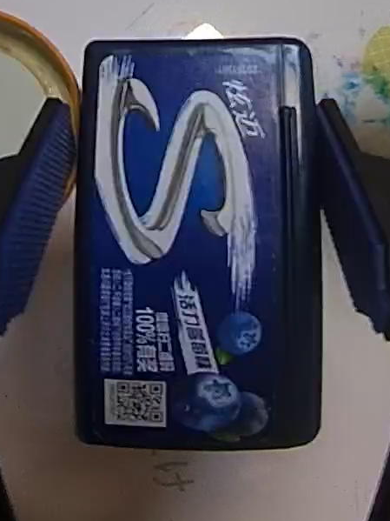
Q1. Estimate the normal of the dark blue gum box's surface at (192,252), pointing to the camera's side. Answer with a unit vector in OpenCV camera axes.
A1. (-0.06, -0.02, -1.00)

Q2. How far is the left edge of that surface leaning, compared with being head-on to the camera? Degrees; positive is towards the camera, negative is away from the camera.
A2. -3

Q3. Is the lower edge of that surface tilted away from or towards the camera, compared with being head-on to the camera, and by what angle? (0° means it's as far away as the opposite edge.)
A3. towards the camera by 2 degrees

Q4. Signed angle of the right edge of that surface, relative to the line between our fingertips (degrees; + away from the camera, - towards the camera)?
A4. -4

